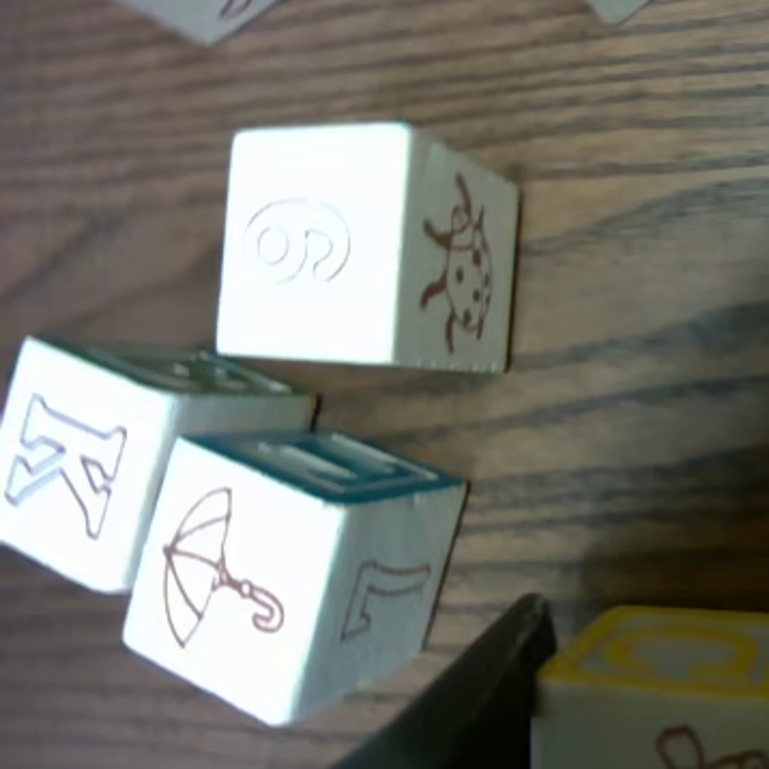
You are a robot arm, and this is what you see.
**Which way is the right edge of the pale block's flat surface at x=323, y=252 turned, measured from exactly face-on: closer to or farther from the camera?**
closer

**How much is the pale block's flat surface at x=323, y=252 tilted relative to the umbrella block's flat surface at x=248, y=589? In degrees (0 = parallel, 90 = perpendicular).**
2 degrees

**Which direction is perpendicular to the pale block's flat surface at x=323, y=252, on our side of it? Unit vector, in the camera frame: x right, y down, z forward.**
[-0.63, -0.02, -0.77]

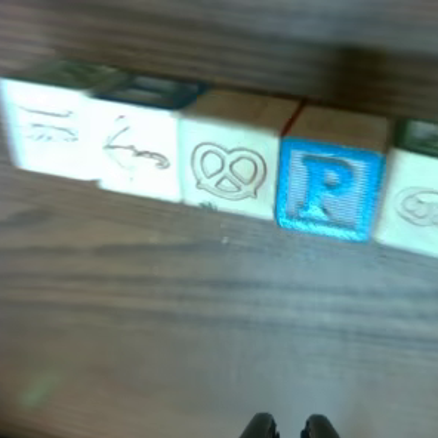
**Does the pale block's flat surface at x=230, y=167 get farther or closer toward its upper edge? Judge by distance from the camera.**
closer

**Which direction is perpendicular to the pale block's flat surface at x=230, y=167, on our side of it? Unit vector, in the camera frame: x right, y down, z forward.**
[-0.34, 0.47, -0.81]

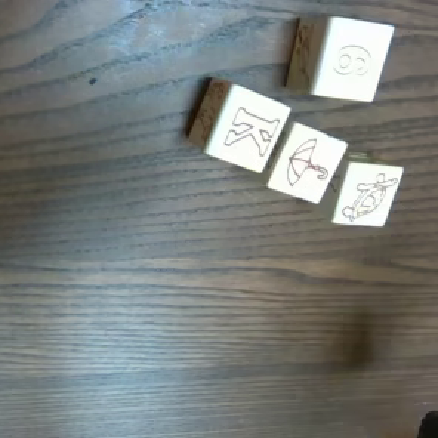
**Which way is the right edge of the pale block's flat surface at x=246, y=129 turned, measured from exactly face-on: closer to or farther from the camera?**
farther

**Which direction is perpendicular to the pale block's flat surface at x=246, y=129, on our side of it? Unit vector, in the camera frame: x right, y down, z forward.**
[0.32, 0.34, -0.89]

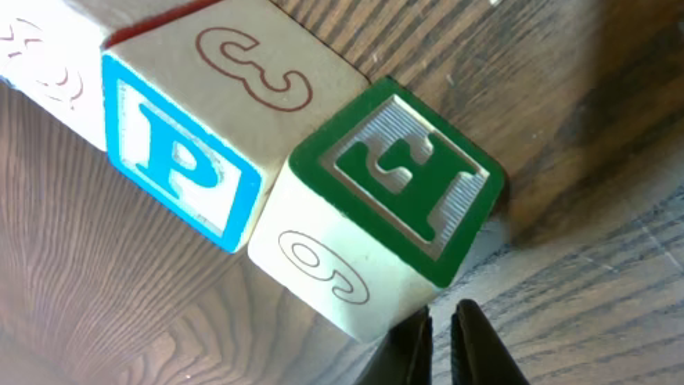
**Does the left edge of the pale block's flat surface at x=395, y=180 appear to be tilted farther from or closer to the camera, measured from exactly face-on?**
closer

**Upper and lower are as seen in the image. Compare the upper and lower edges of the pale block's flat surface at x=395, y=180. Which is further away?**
upper

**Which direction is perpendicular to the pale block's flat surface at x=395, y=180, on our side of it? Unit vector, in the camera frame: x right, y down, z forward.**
[0.17, -0.32, -0.93]

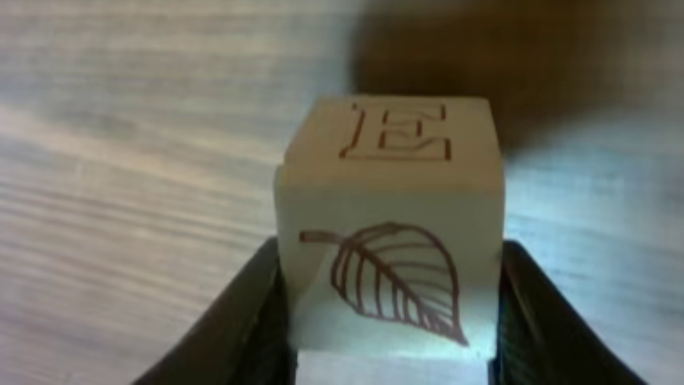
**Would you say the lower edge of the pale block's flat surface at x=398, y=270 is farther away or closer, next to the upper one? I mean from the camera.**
farther away

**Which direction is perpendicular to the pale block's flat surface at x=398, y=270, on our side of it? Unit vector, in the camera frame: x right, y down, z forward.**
[-0.11, 0.44, -0.89]

